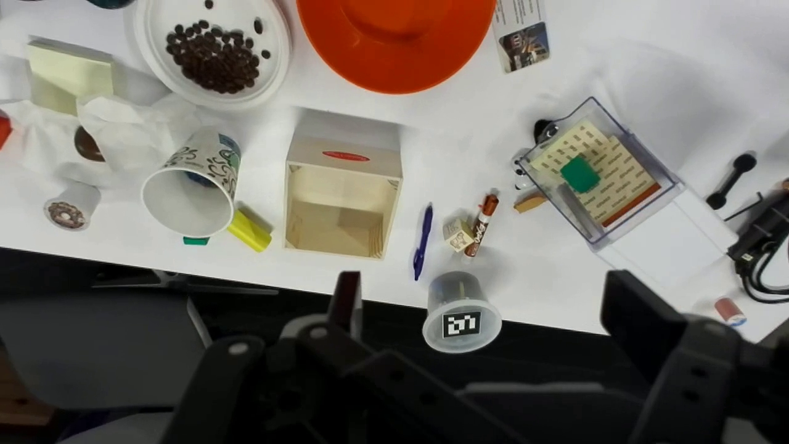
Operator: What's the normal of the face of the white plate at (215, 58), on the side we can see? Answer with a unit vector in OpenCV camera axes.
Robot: [0.05, 0.61, -0.79]
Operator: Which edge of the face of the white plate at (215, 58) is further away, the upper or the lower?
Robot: Lower
